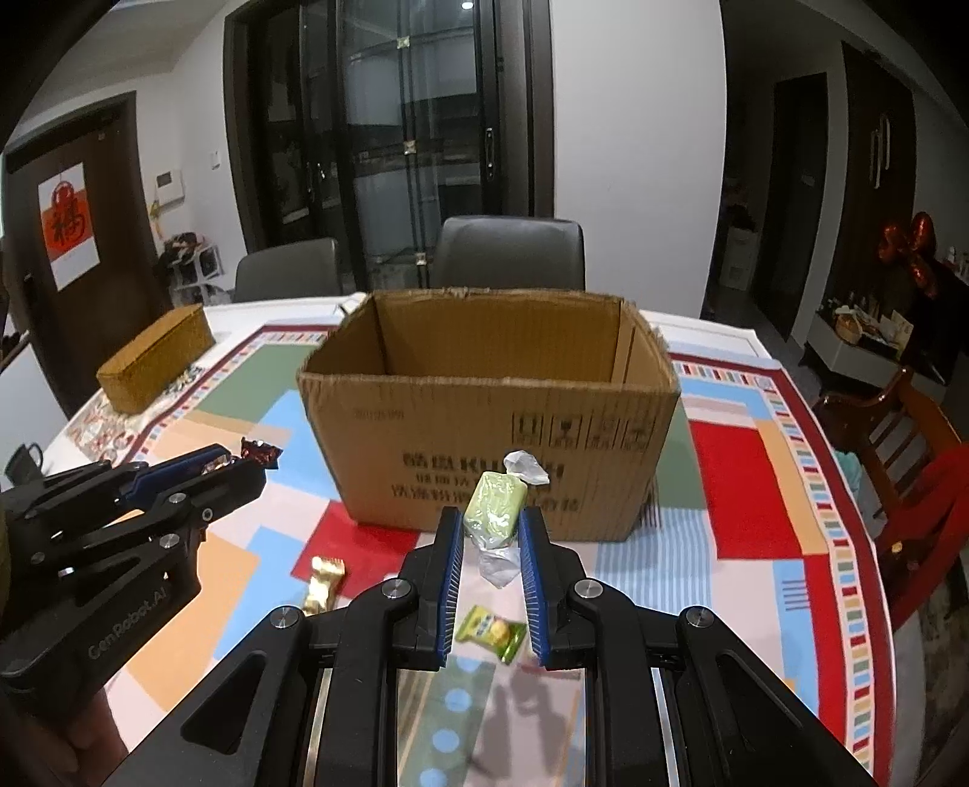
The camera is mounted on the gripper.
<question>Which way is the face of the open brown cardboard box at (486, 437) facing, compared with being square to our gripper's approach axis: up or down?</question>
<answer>down</answer>
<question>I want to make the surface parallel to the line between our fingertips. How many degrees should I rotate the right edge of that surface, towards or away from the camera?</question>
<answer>turn it 7 deg away from the camera</answer>
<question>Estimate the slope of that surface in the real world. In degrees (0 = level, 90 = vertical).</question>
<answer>89 deg</answer>
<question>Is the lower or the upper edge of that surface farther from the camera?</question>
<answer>the lower edge</answer>
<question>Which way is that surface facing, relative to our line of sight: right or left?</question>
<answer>left</answer>
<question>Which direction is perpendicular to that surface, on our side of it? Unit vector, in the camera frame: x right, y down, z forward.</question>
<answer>[-0.13, 0.58, -0.80]</answer>
